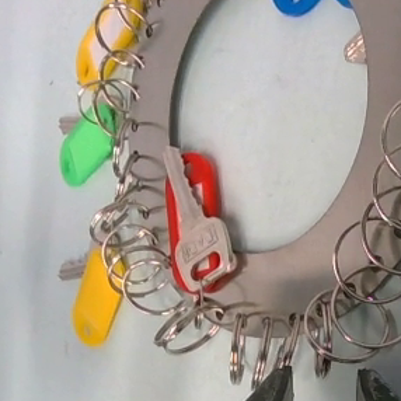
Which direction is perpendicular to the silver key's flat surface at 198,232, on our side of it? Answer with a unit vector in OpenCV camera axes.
(-0.73, -0.17, -0.66)
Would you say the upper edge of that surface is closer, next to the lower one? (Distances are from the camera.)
No
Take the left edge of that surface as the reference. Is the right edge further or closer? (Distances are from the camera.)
Closer
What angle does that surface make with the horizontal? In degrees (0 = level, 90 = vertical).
6°
